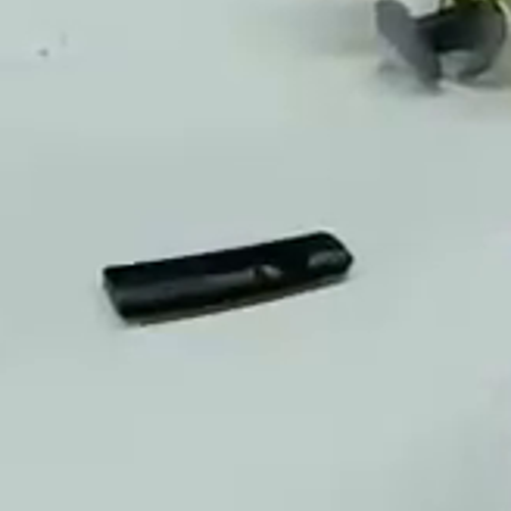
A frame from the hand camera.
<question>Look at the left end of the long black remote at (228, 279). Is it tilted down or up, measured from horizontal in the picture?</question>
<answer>down</answer>
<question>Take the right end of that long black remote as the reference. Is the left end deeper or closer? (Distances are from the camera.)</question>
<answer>closer</answer>
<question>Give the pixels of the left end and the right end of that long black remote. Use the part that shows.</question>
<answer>(106, 298) and (349, 251)</answer>
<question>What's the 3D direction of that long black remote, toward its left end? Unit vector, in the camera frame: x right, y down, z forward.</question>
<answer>x=-0.87, y=0.17, z=-0.47</answer>
